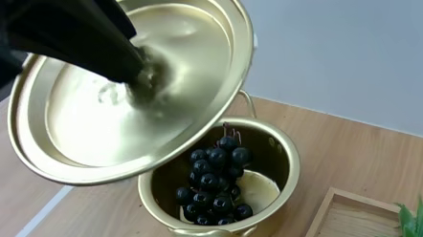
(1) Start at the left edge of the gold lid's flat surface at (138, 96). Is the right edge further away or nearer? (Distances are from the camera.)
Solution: Nearer
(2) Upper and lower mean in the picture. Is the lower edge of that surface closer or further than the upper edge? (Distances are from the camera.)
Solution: Closer
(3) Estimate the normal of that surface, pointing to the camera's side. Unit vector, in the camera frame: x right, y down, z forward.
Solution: [-0.43, -0.57, -0.70]
